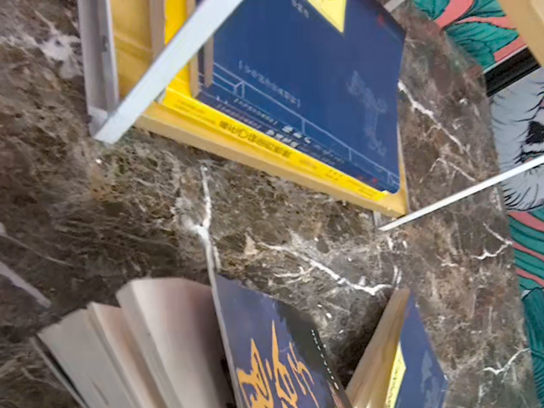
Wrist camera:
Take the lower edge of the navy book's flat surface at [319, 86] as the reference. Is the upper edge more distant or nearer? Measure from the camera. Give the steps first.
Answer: Normal (right, down, forward): (0.65, -0.24, -0.72)
Result: more distant
